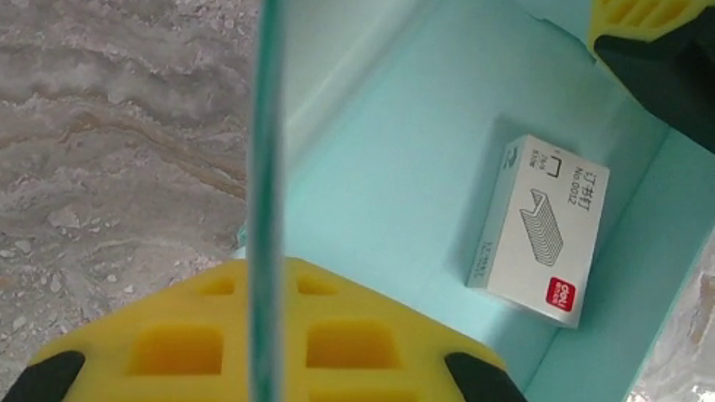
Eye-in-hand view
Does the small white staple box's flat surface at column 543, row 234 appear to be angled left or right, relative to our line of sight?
Right
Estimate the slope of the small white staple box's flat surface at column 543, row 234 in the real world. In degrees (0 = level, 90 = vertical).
2°
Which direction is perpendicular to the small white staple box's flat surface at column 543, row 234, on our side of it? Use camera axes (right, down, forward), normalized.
(0.25, -0.12, -0.96)
